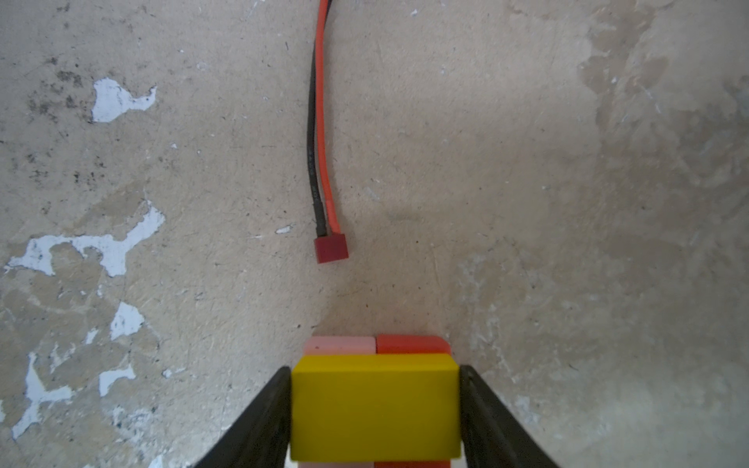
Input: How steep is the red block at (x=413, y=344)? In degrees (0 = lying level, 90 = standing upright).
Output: 0°.
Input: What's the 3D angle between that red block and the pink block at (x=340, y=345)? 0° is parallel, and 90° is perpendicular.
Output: 1°.
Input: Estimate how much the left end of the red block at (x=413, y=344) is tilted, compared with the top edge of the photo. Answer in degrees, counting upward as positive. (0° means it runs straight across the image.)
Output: 1
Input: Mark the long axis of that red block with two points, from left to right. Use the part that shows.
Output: (x=376, y=344) and (x=450, y=345)
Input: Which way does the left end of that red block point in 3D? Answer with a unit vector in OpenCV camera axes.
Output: (-1.00, -0.03, -0.03)
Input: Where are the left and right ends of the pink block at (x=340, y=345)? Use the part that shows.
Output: (x=303, y=345) and (x=376, y=345)
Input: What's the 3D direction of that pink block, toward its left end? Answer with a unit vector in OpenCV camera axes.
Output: (-1.00, -0.01, -0.04)
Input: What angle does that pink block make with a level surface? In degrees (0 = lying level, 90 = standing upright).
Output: 0°.
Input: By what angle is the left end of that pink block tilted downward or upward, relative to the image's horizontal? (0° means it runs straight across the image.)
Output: 0°.
